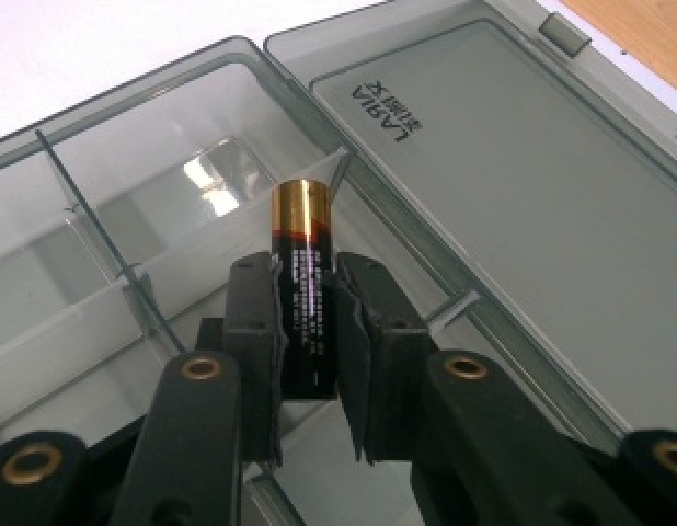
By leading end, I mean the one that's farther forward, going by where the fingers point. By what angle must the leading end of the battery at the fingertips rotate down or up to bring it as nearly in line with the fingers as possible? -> Turn it 60 deg down.
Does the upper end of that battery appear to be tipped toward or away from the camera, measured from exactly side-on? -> Away from the camera.
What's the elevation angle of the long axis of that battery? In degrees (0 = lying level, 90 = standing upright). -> 12 deg.
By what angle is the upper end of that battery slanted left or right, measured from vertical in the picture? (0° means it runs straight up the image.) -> 5 deg left.
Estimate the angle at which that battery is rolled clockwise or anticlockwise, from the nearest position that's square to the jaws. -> 5 deg anticlockwise.
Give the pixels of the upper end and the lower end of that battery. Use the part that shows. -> (295, 180) and (314, 398)
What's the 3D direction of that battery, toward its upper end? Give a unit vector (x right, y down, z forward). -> x=-0.10, y=-0.98, z=0.19
